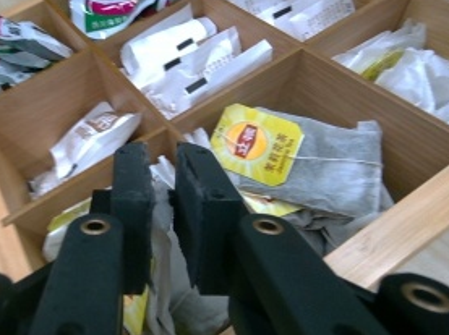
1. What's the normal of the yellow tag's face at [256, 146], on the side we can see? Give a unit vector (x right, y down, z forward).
x=0.05, y=-0.27, z=-0.96
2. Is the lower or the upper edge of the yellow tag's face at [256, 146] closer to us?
the lower edge
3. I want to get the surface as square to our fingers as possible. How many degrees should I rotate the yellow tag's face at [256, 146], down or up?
turn it 37° down
